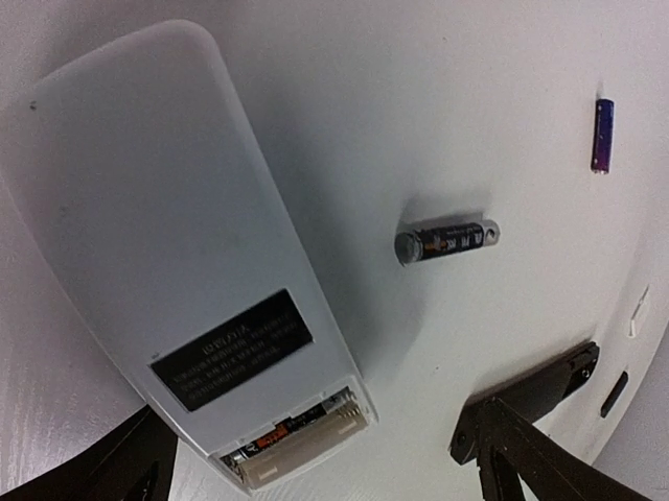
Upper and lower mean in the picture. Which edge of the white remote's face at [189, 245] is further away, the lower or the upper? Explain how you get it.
Normal (right, down, forward): x=0.45, y=0.26, z=-0.85
Result: the lower edge
